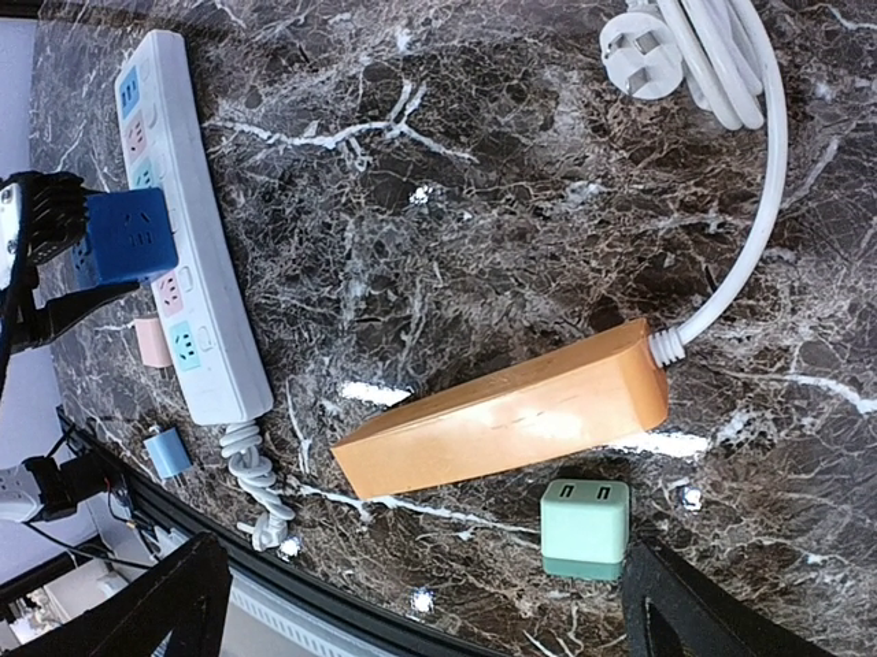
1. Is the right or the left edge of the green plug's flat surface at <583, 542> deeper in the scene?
The left edge
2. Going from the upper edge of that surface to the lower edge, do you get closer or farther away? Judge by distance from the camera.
Farther away
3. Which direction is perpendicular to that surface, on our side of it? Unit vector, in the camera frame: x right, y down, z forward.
x=-0.48, y=0.16, z=-0.86
